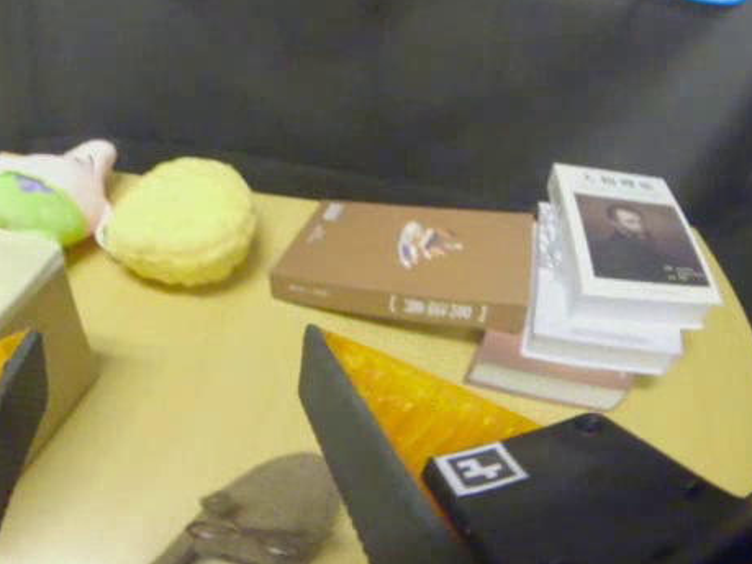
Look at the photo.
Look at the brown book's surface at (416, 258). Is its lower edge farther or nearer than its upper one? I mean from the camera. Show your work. Normal (right, down, forward): (-0.02, -0.74, -0.67)
Result: Nearer
